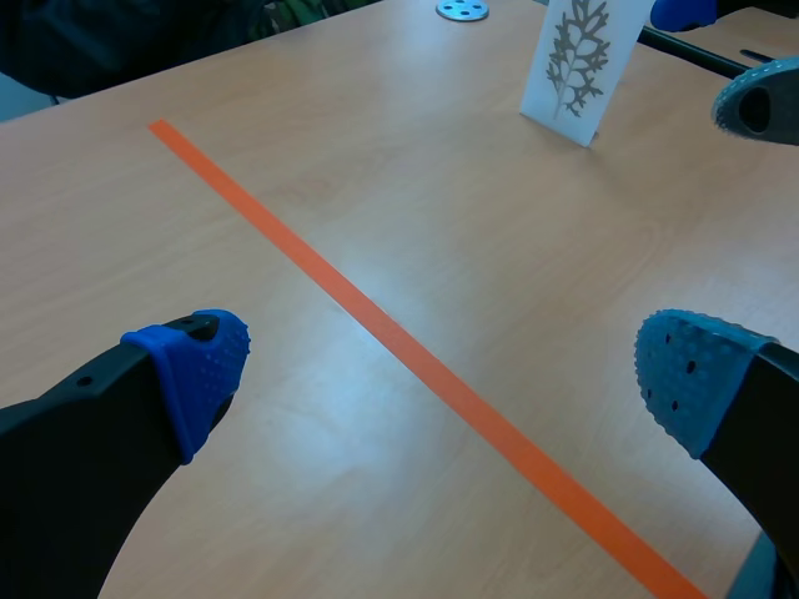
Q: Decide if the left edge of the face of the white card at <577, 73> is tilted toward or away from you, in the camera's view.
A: away from me
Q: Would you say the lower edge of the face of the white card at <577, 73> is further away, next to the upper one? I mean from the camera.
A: yes
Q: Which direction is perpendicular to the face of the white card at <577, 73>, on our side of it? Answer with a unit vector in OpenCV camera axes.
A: [-0.69, 0.57, -0.45]
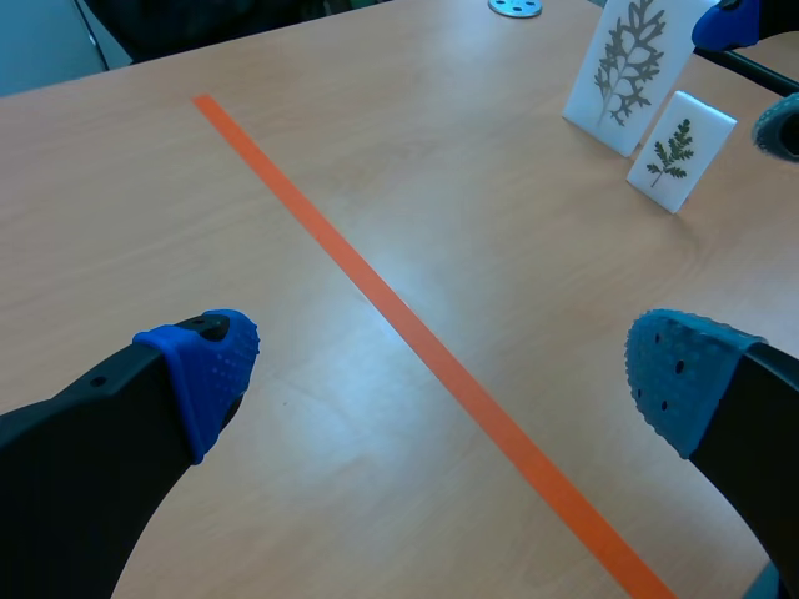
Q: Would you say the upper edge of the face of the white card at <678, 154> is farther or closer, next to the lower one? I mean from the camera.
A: closer
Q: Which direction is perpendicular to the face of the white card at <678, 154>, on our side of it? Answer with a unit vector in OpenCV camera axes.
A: [-0.78, 0.47, -0.41]
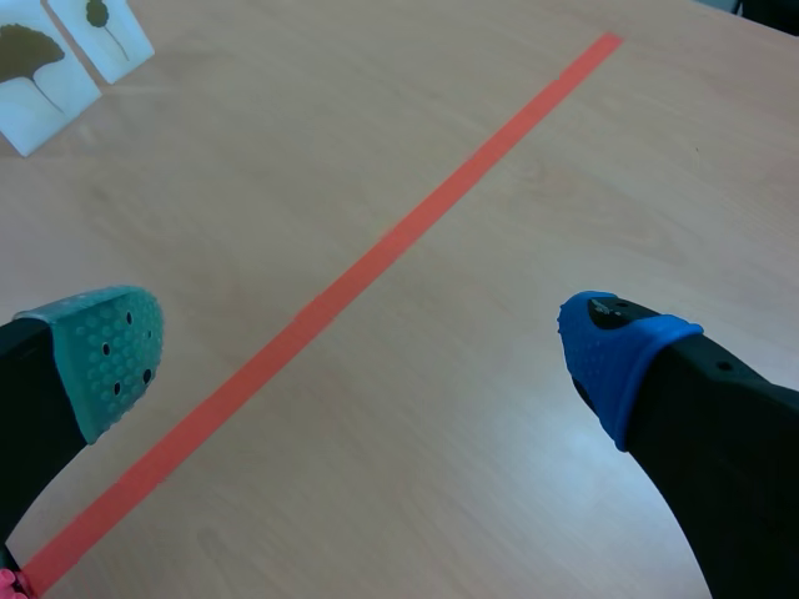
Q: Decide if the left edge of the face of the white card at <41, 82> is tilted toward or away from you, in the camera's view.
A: toward me
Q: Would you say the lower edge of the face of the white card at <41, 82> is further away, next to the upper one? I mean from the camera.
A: yes
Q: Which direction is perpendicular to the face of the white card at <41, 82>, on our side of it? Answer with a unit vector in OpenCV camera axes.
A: [0.83, 0.42, -0.38]
